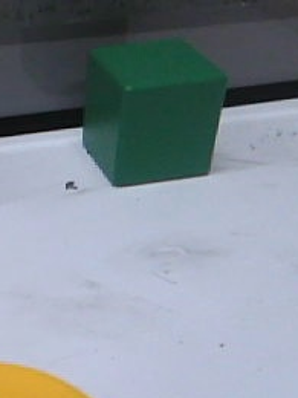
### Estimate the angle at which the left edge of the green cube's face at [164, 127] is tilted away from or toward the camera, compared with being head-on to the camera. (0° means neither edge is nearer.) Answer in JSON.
{"direction": "toward", "degrees": 25}

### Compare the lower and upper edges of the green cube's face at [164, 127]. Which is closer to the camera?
The upper edge

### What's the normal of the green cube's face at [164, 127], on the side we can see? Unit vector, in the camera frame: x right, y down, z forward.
x=0.36, y=0.52, z=-0.78

